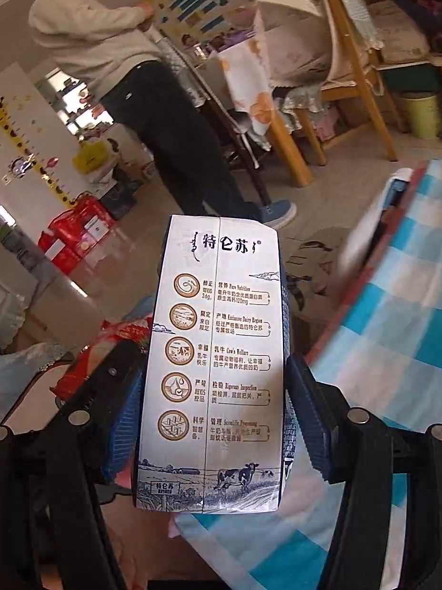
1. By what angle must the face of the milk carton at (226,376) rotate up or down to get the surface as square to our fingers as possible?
turn it 39 degrees down
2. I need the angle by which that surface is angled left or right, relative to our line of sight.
8 degrees right
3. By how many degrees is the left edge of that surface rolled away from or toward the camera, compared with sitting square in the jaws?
7 degrees toward the camera
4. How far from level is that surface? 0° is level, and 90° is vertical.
42 degrees
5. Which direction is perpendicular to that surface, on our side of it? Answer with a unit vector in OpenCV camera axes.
x=0.12, y=-0.39, z=-0.91
